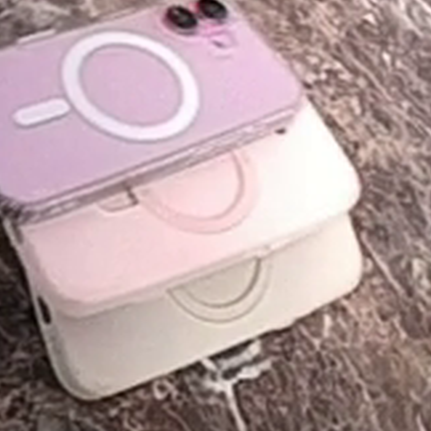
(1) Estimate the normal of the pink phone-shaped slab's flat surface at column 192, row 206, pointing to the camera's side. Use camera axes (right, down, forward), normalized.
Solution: (0.43, -0.46, -0.78)
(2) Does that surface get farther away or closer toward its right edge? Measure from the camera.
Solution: farther away
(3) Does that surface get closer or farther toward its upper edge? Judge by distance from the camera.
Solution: farther
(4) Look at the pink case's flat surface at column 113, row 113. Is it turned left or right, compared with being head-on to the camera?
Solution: right
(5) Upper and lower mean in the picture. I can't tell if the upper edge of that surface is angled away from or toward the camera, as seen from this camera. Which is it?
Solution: away
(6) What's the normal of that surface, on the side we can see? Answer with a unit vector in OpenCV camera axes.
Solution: (0.36, -0.55, -0.76)
